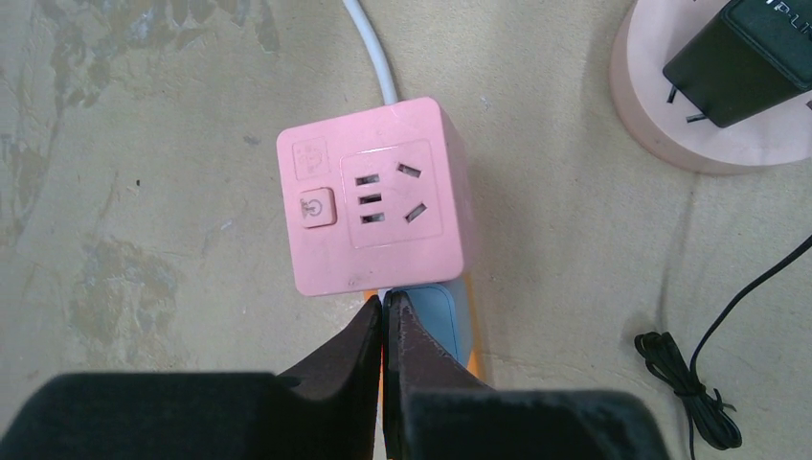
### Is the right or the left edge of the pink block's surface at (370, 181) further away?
Left.

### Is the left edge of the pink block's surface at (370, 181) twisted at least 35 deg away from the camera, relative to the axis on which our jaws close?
No.

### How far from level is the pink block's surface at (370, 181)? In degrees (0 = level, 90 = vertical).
2 deg.

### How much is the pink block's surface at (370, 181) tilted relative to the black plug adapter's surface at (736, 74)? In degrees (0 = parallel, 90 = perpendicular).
90 deg.

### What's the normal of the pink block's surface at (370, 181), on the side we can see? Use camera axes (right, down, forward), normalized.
x=-0.25, y=0.01, z=-0.97

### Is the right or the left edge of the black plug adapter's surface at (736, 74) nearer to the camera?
Right.

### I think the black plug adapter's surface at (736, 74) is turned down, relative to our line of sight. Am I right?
Yes.

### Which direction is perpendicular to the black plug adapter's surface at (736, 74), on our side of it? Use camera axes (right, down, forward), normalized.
x=-0.72, y=0.67, z=0.20

